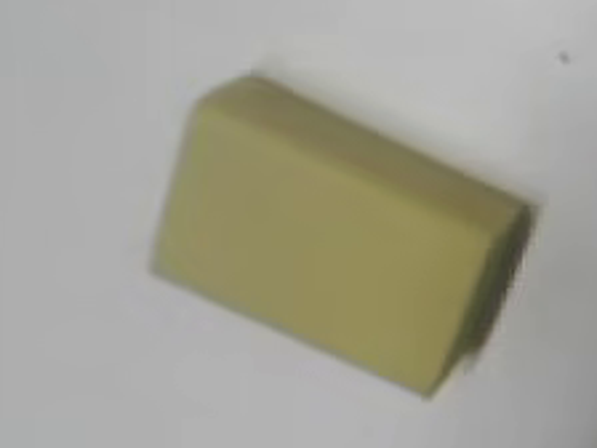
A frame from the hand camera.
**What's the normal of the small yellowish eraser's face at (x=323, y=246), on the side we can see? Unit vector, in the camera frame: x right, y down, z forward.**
[-0.45, 0.31, -0.84]

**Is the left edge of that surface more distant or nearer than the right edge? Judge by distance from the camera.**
More distant.

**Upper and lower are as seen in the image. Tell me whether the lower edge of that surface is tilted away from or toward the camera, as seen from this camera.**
Away from the camera.

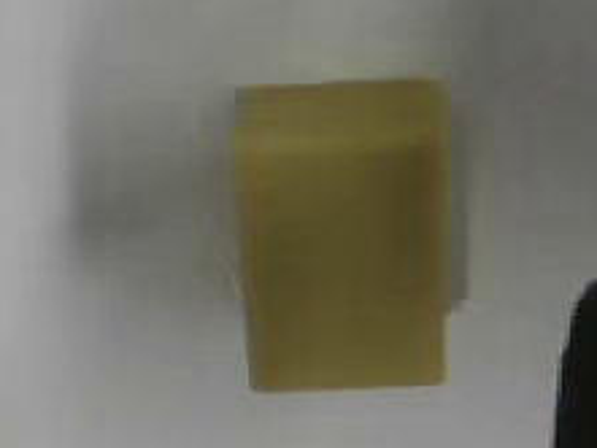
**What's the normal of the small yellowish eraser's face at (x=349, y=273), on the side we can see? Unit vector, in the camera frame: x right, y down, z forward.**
[0.04, 0.56, -0.83]

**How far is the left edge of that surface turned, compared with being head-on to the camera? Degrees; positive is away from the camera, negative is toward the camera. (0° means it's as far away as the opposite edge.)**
-5

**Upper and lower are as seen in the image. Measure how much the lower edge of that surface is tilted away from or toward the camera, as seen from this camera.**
Away from the camera by 36°.

